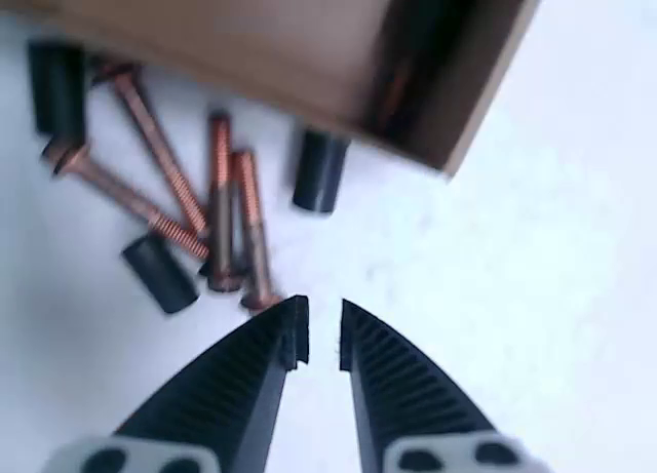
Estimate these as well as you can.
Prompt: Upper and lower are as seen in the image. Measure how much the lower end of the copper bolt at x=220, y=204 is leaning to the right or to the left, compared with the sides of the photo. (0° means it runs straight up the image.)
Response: 0 degrees.

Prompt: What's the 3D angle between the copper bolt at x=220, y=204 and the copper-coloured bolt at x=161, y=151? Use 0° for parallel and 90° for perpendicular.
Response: 26 degrees.

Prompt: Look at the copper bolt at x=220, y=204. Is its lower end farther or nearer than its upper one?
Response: Farther.

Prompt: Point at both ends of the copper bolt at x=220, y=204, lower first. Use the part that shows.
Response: x=220, y=292 and x=221, y=114

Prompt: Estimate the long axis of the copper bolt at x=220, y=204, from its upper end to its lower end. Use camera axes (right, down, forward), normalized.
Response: (-0.07, 0.96, 0.27)

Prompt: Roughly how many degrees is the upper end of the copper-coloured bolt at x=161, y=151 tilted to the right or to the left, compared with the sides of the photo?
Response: To the left by 28 degrees.

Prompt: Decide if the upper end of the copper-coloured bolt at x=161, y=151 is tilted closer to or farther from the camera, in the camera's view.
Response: Closer to the camera.

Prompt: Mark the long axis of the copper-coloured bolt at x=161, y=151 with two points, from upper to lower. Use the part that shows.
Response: x=111, y=57 and x=206, y=234

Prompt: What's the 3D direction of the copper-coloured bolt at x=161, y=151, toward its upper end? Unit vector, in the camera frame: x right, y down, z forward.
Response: (-0.33, -0.84, -0.43)

